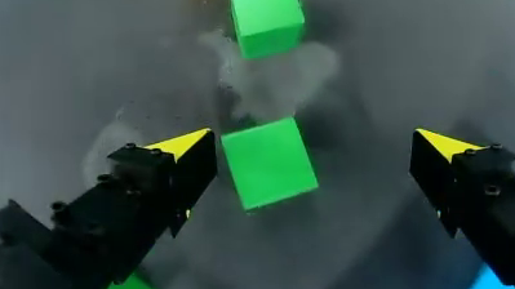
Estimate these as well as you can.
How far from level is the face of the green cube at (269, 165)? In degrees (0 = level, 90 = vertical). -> 2°
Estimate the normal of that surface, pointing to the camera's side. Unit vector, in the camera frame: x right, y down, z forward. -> x=-0.02, y=-0.03, z=-1.00
